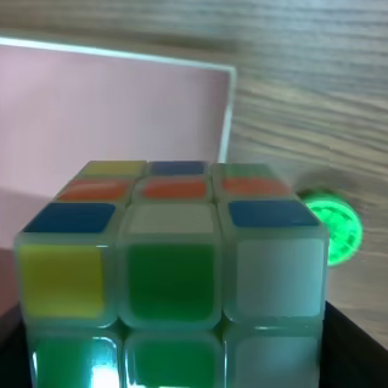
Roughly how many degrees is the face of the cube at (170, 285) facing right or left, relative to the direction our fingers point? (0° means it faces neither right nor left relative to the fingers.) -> Left by 1 degree.
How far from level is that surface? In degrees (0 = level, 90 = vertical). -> 10 degrees.
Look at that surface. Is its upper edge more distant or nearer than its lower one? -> Nearer.
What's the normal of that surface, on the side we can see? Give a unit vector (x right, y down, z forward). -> (0.03, 0.29, -0.96)
